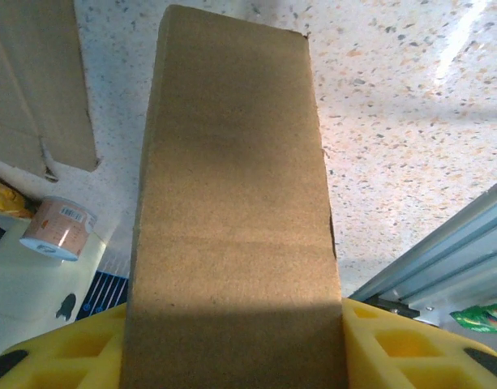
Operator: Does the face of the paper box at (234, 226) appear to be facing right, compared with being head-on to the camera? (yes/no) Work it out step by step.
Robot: Normal (right, down, forward): (0.29, -0.37, -0.88)
Result: yes
